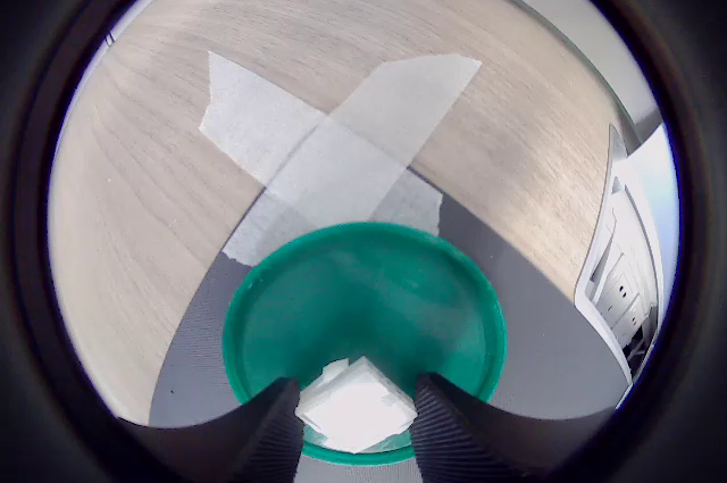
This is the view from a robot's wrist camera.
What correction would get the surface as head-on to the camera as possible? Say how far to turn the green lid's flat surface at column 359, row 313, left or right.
turn it left by 2°
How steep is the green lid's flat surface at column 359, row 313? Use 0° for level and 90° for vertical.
2°
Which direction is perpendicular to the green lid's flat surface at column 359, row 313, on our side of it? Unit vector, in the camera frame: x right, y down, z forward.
x=0.05, y=-0.06, z=-1.00
